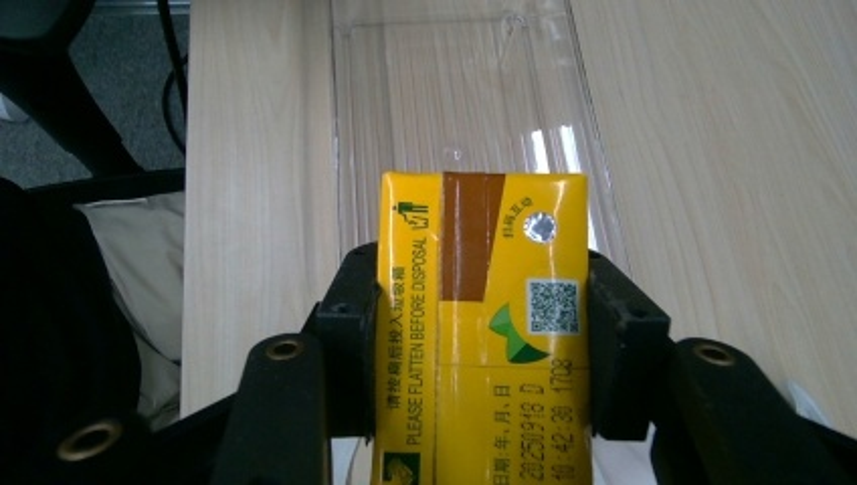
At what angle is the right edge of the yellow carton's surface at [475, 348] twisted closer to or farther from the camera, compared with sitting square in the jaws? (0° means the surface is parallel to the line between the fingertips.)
Closer to the camera by 1 degree
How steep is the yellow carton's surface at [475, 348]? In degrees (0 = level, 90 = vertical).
12 degrees
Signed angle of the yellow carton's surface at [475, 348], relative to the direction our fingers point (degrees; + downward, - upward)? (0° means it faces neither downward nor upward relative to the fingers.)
-23
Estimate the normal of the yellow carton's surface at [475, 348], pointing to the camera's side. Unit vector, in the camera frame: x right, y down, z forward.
[-0.01, -0.08, -1.00]
